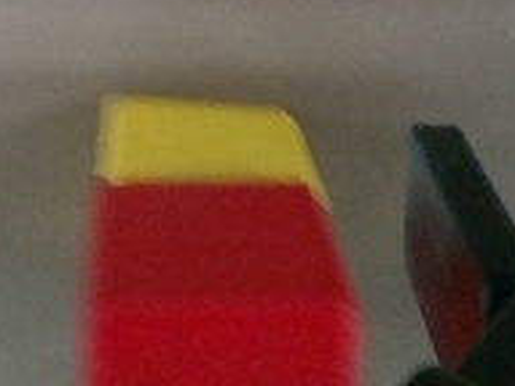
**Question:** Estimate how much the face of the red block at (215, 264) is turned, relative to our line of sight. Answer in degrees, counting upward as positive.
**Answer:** 59

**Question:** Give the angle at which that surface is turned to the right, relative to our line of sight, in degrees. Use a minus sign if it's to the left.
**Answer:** 3

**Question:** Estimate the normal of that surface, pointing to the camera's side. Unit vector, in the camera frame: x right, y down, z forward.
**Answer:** [0.03, -0.88, -0.47]

